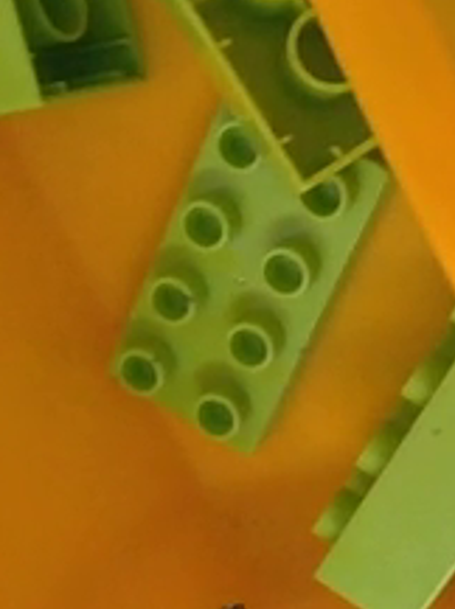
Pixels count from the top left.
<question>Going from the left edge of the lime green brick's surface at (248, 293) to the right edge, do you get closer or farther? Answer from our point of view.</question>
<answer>closer</answer>
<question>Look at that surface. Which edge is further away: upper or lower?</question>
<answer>the lower edge</answer>
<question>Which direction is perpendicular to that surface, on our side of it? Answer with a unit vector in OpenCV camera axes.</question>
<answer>x=-0.43, y=0.31, z=-0.85</answer>
